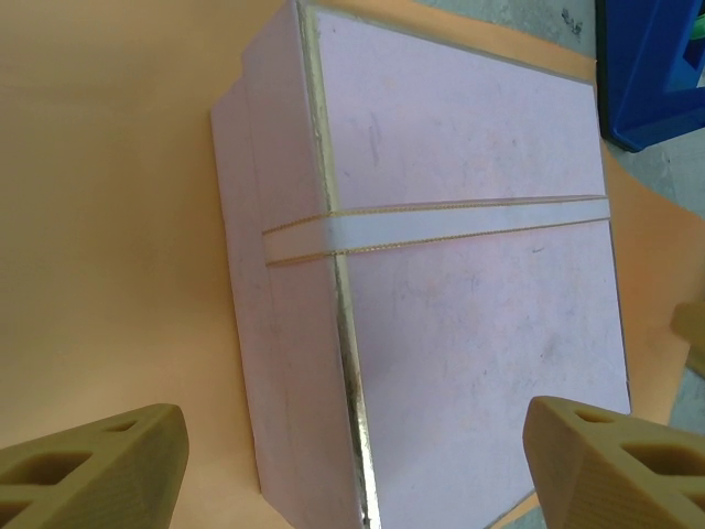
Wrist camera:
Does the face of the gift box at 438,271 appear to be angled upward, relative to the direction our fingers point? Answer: Yes
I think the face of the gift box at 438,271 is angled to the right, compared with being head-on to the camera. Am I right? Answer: Yes
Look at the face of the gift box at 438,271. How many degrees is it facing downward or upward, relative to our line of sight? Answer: Up by 3 degrees
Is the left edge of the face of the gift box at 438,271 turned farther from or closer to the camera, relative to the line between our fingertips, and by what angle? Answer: Closer by 36 degrees
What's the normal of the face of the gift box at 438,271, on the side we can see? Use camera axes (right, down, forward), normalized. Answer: x=0.59, y=-0.04, z=-0.80
